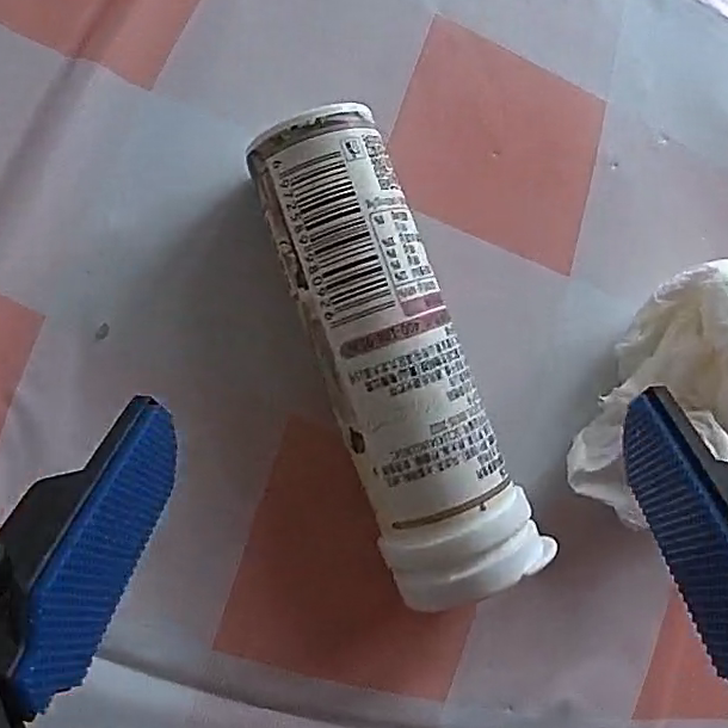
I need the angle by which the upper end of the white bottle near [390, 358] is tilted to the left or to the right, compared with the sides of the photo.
21 degrees left
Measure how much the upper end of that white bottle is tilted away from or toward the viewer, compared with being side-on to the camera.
1 degree toward
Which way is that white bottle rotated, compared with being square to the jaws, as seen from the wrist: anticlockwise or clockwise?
Anticlockwise
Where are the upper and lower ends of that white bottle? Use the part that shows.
[298, 115] and [486, 598]
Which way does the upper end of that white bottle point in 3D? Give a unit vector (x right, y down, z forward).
x=-0.36, y=-0.93, z=-0.01
